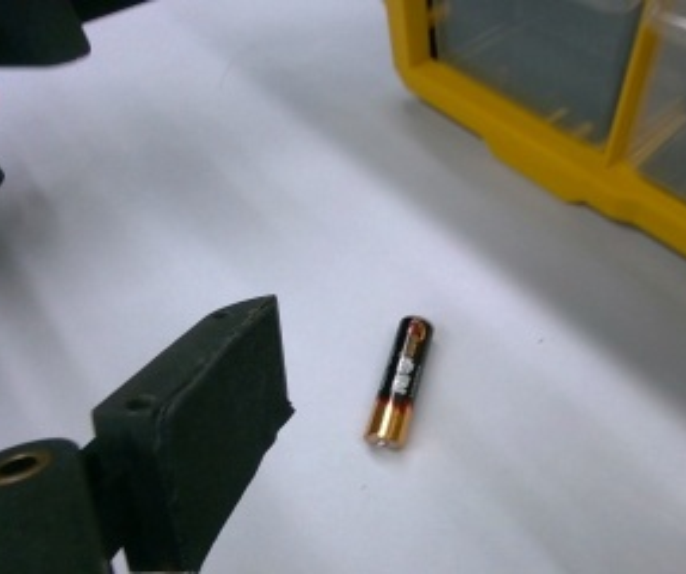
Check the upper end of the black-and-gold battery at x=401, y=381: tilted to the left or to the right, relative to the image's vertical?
Right
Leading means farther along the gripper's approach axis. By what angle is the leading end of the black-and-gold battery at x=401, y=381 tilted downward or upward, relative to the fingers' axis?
40° up
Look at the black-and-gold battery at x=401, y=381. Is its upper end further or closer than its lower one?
Further
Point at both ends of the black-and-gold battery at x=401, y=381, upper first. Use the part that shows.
x=417, y=317 and x=383, y=447
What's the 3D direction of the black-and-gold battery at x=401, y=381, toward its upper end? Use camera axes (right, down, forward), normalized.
[0.29, -0.84, 0.46]
